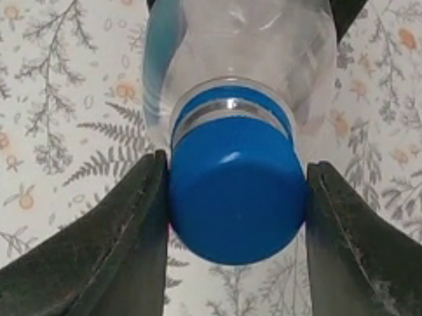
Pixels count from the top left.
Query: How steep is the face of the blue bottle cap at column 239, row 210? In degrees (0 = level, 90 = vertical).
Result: 56°
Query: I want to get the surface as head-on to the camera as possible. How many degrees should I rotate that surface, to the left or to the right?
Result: turn it 3° left
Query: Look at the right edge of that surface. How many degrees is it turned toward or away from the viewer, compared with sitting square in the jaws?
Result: 4° away
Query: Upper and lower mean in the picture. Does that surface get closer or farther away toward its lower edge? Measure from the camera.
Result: farther away
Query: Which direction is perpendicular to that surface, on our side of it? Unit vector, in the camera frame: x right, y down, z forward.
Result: x=0.01, y=0.51, z=-0.86
